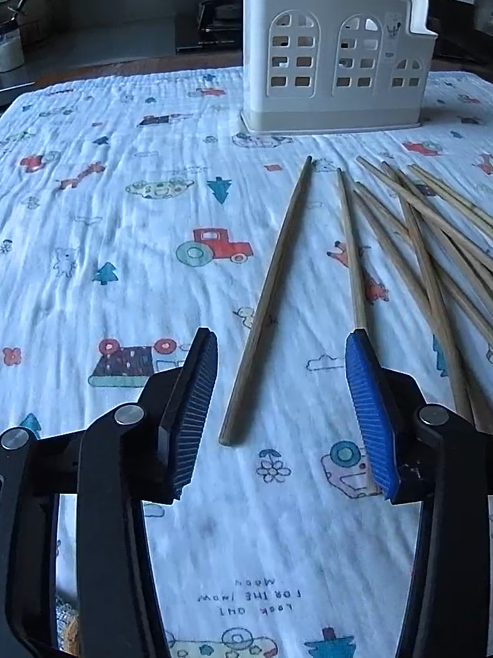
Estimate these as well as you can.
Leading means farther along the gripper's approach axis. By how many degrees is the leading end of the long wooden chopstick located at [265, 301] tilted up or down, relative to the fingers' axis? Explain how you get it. Ends: upper [308, 156]; lower [223, 445]
Axis, lower to upper (right, down, forward): [0.25, -0.79, 0.56]
Fingers: [0.07, -0.47, 0.88]
Result: 26° up
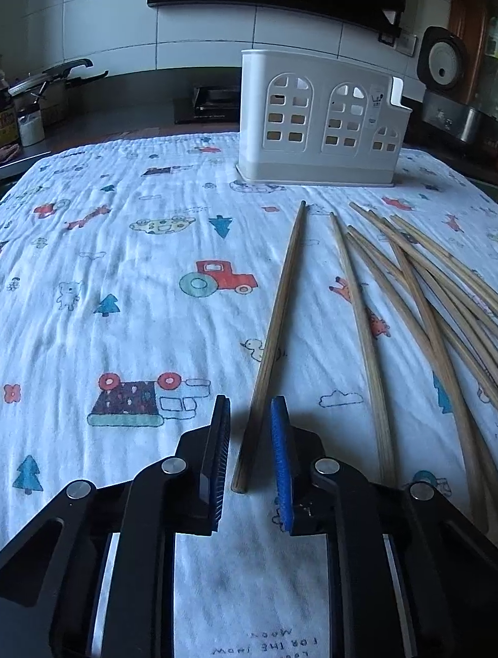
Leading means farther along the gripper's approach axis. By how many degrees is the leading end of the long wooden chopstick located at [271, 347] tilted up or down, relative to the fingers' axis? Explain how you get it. Ends: upper [302, 200]; lower [236, 492]
Axis, lower to upper (right, down, forward): [0.22, -0.74, 0.63]
Fingers: [0.00, -0.27, 0.96]
Result: 34° up
